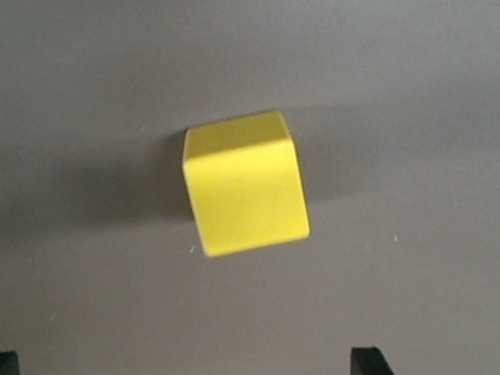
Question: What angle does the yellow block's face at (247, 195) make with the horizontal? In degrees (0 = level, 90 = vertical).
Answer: 0°.

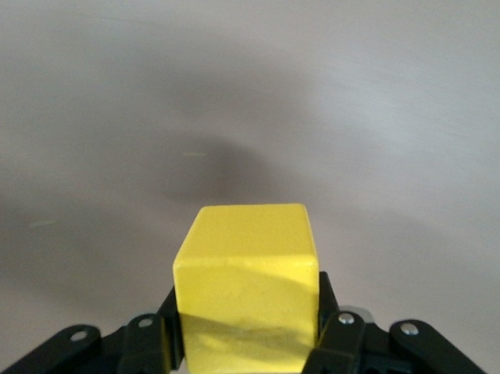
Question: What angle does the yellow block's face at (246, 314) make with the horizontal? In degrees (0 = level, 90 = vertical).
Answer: 4°.

